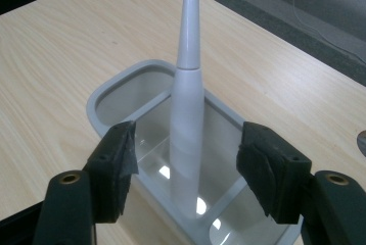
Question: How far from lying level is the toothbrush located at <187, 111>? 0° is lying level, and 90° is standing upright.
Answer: 48 deg

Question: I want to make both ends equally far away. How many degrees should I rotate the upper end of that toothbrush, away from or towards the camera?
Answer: Turn it 20 deg away from the camera

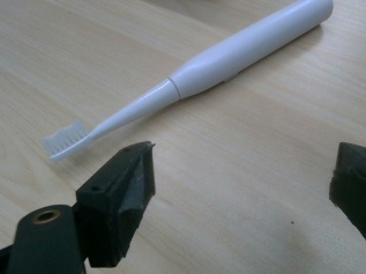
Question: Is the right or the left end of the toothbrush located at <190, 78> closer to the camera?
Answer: Left

